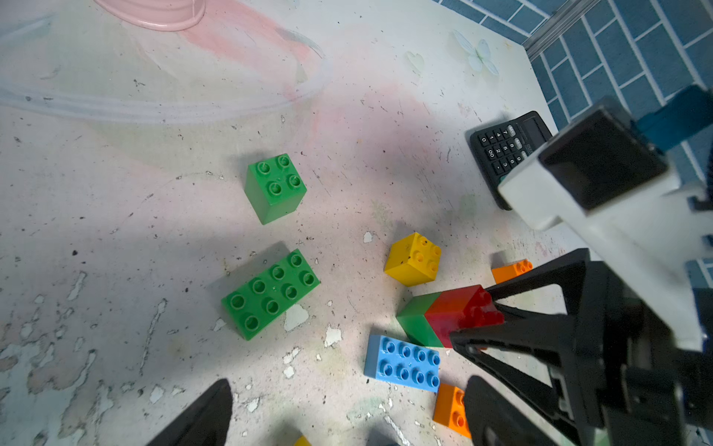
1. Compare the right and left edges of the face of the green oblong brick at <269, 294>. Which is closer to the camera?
left
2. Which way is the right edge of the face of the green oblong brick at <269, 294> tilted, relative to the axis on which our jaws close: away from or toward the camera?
away
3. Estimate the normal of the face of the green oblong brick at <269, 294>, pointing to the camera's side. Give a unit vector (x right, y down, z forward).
[0.46, -0.33, -0.82]
